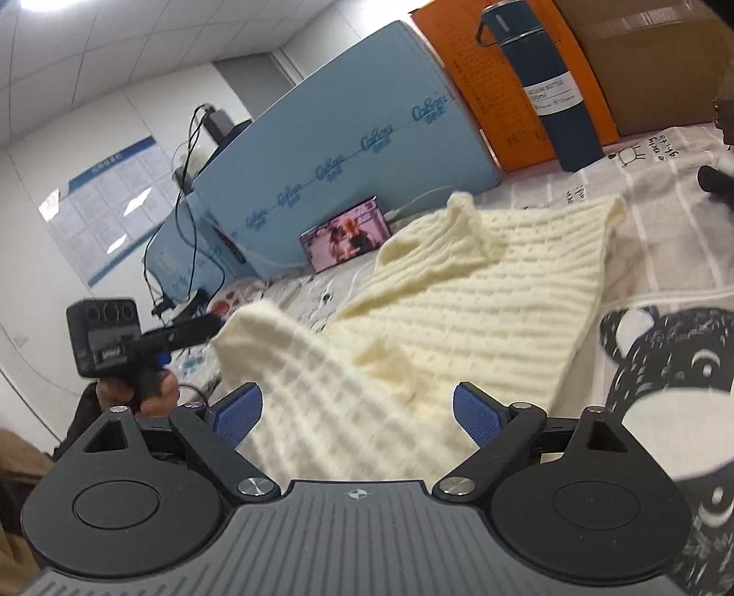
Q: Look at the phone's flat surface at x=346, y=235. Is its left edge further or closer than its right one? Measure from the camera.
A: Further.
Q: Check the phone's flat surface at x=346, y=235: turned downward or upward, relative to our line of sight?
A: Down.
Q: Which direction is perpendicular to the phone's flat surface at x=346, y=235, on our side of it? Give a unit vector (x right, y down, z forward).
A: [-0.49, 0.27, -0.83]
